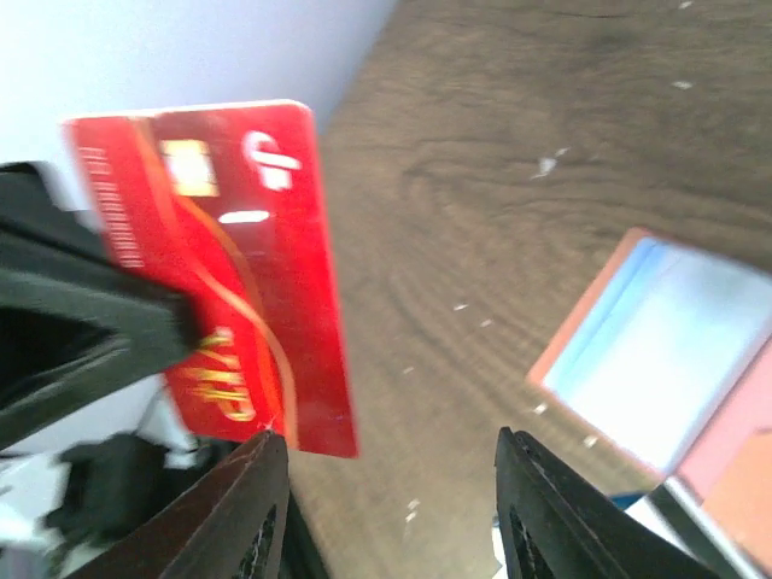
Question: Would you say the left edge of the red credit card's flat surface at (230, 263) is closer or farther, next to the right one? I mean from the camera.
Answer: farther

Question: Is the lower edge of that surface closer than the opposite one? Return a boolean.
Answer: false

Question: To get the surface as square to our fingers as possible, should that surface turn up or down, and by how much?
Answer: turn it up by 2 degrees

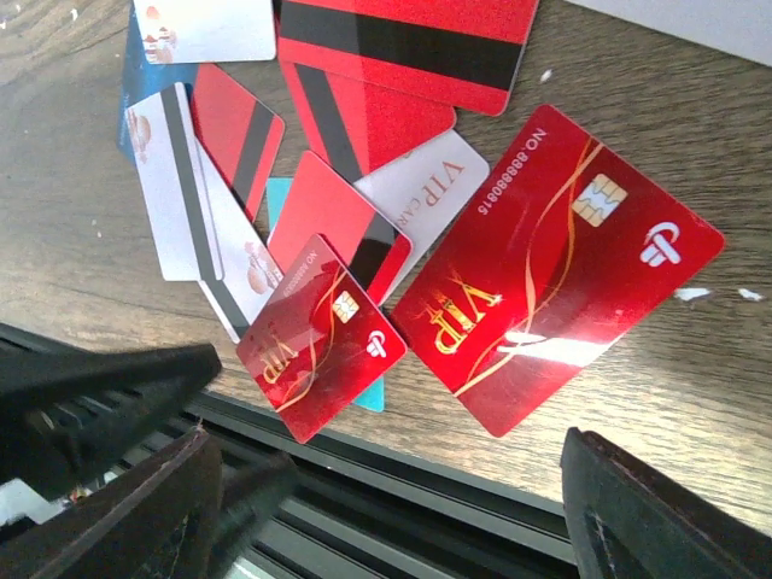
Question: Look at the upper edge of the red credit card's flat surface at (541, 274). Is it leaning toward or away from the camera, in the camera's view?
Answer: toward the camera

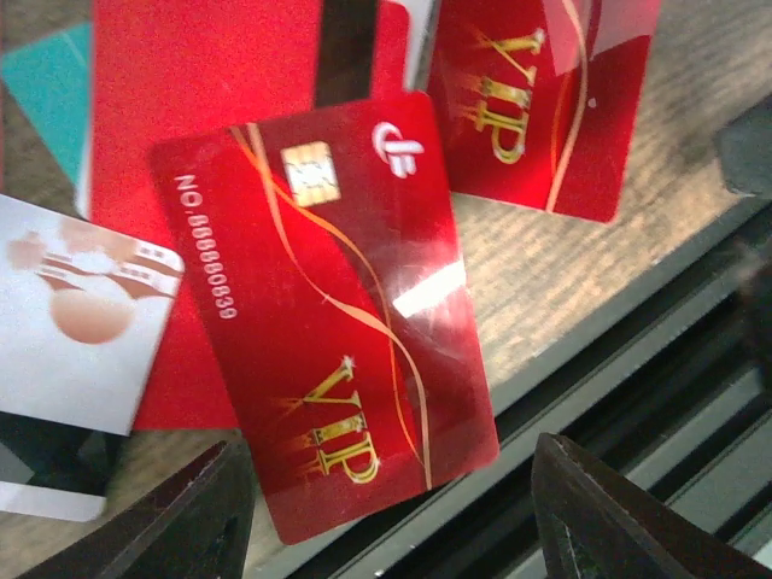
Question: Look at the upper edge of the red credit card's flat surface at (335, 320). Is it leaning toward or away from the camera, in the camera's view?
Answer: toward the camera

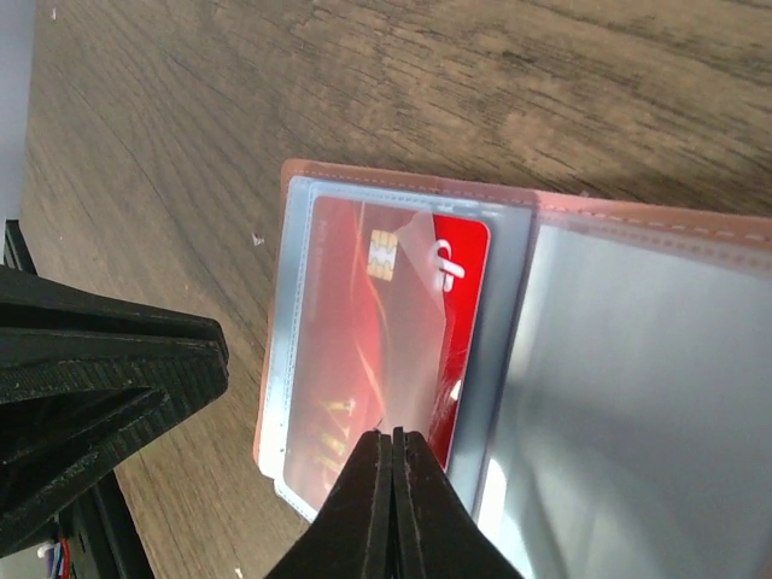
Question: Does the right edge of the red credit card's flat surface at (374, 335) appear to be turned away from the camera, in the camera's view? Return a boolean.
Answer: false

